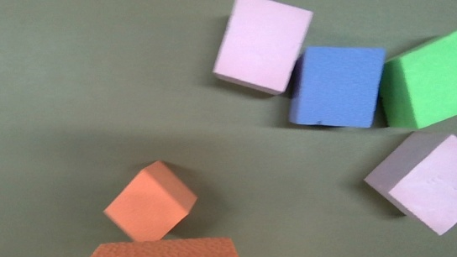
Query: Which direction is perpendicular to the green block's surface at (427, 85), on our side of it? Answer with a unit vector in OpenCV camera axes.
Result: [-0.11, 0.04, -0.99]
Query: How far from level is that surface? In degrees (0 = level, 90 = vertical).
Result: 3°
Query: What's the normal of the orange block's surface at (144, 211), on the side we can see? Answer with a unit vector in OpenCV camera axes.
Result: [-0.06, 0.05, -1.00]
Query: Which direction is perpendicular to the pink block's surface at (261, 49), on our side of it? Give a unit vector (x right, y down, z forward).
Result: [-0.03, 0.07, -1.00]
